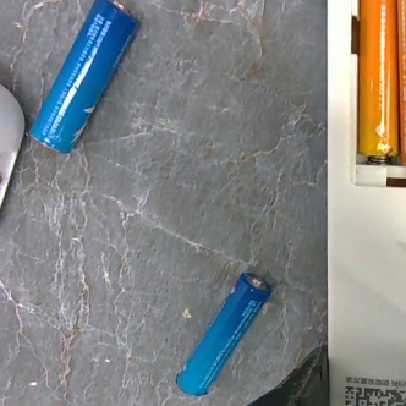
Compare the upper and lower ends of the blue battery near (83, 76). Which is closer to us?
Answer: the upper end
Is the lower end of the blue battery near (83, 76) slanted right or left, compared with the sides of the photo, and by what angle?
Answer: 27 degrees left
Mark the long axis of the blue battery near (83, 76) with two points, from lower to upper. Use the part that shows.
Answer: (48, 146) and (120, 4)
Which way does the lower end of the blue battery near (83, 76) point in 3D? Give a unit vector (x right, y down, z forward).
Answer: x=-0.50, y=0.80, z=0.33
